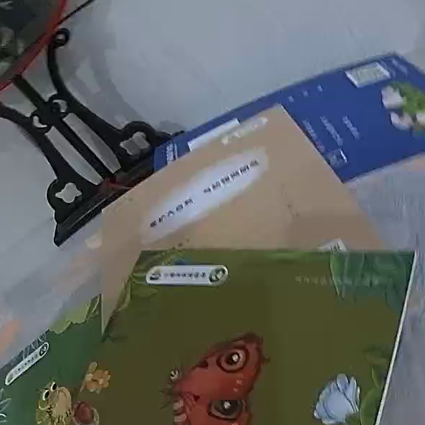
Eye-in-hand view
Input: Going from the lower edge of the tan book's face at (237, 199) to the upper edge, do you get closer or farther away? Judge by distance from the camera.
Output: farther away
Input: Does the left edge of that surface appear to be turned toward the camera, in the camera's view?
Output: no
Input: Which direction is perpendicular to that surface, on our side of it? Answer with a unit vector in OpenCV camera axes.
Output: [-0.49, -0.67, -0.56]
